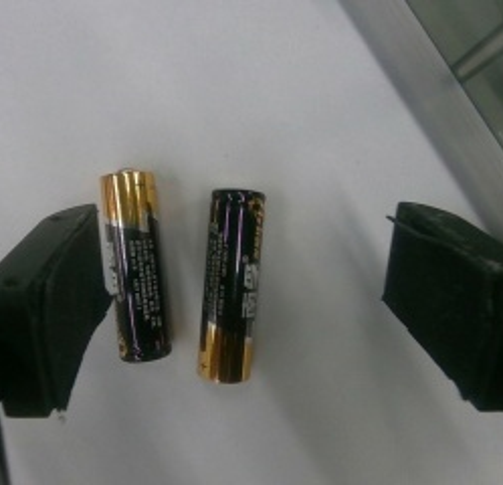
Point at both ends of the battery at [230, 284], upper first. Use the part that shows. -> [236, 189] and [223, 382]
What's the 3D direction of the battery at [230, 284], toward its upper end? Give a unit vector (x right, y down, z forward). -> (0.07, -1.00, -0.07)
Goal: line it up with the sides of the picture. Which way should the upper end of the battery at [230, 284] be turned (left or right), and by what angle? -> Turn it 4° left
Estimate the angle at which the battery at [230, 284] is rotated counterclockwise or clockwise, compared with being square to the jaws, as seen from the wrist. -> 3° clockwise
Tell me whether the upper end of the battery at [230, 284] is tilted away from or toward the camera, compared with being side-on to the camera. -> Toward the camera
